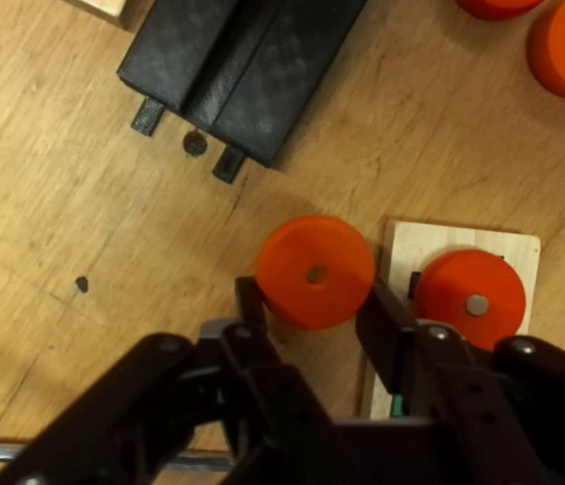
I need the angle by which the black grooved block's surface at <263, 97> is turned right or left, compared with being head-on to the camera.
Right by 5°.
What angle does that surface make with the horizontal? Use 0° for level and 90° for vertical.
2°.
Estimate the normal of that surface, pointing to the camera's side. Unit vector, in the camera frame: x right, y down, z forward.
(0.12, 0.11, -0.99)
